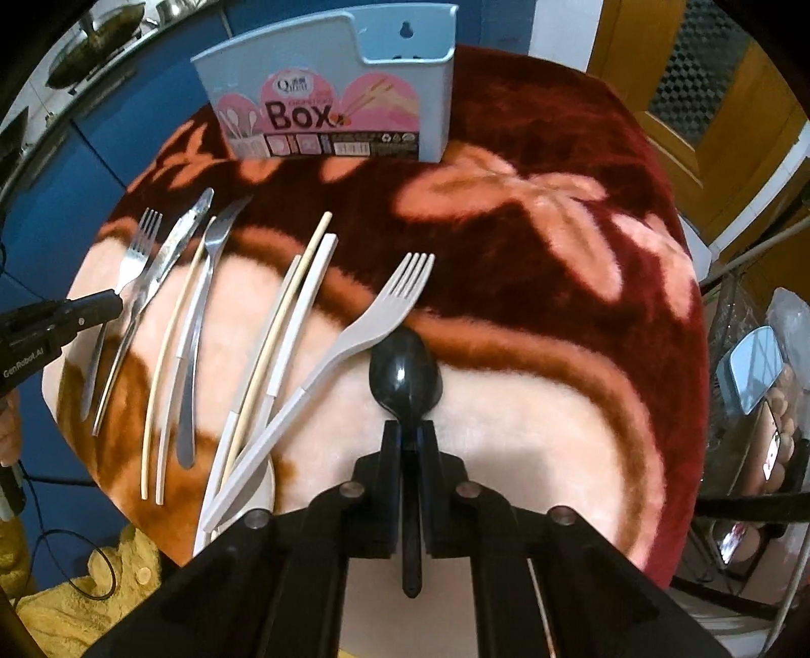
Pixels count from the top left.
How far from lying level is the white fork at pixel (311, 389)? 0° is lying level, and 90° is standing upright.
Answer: 1 degree
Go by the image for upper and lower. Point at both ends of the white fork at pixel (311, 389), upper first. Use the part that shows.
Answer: (435, 256) and (198, 526)
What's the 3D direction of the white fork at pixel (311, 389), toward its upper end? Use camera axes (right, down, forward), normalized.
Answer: (0.65, -0.72, 0.26)
